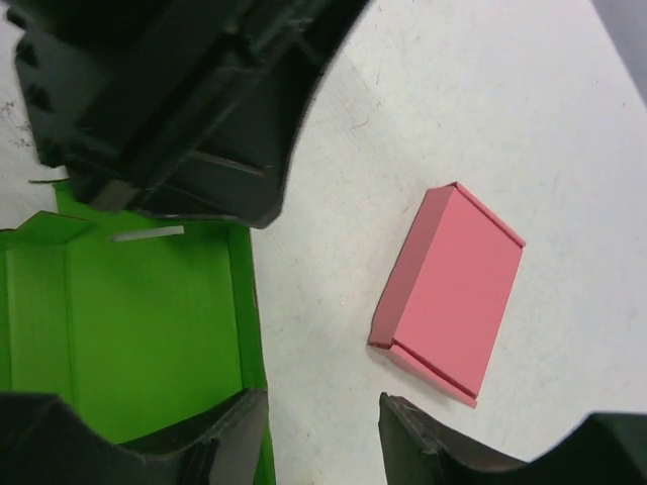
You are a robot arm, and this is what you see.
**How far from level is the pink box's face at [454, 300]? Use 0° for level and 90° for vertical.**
4°

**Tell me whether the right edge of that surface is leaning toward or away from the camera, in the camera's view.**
away

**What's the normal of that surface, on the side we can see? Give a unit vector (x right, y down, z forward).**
(0.44, -0.09, -0.90)

